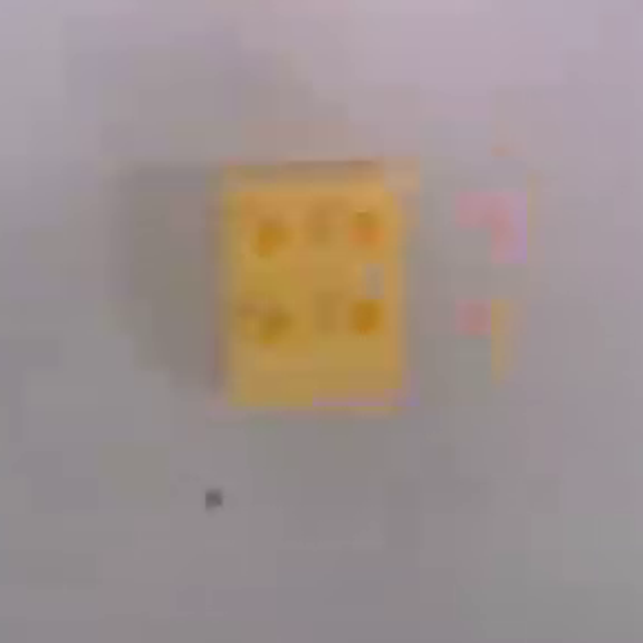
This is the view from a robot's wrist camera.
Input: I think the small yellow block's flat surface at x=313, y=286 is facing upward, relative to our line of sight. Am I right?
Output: No.
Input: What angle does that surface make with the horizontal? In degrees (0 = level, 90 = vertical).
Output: 0 degrees.
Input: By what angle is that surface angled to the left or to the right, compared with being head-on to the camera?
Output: 7 degrees right.
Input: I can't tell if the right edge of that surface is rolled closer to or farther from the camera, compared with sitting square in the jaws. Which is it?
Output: Farther.
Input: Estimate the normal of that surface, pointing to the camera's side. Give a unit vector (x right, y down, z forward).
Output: x=0.13, y=0.29, z=-0.95
